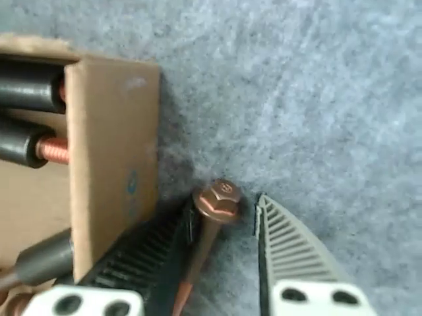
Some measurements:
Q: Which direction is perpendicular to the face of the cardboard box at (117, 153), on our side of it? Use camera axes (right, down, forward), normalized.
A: x=0.98, y=0.12, z=-0.16
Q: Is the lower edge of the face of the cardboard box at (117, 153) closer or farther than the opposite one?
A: Farther.
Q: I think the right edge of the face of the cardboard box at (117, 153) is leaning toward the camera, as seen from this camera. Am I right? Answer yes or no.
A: No.
